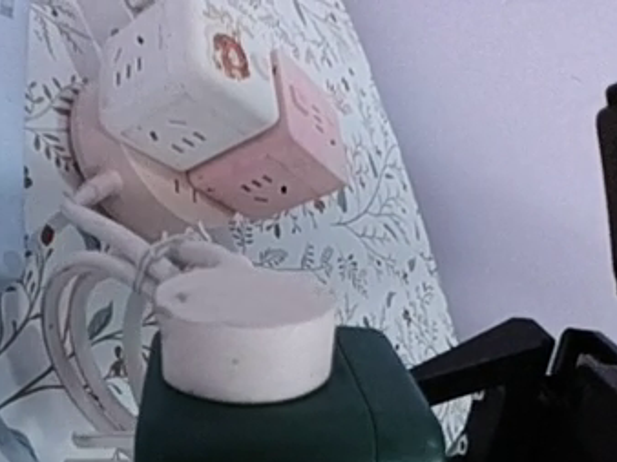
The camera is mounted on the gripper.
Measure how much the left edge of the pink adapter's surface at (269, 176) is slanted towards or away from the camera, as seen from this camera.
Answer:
5 deg towards the camera
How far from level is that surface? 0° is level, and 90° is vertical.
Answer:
89 deg
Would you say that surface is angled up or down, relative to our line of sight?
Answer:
down
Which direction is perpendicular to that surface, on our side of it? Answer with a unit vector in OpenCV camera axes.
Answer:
x=0.08, y=0.86, z=-0.51
